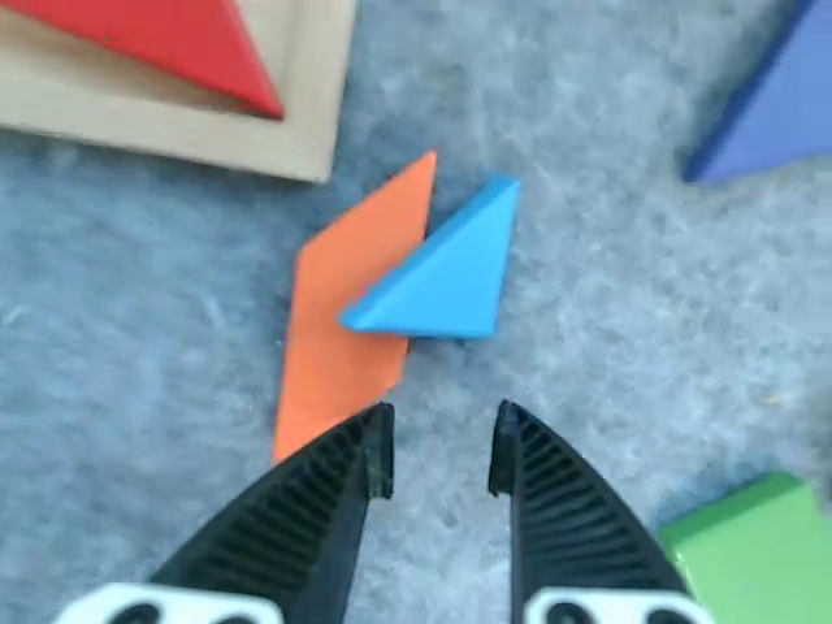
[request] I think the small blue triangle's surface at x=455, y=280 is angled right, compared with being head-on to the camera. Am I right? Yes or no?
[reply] Yes.
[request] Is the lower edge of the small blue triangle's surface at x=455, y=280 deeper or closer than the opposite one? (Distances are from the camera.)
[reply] Deeper.
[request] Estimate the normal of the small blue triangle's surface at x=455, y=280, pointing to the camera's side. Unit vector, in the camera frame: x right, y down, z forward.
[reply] (0.54, 0.19, -0.82)
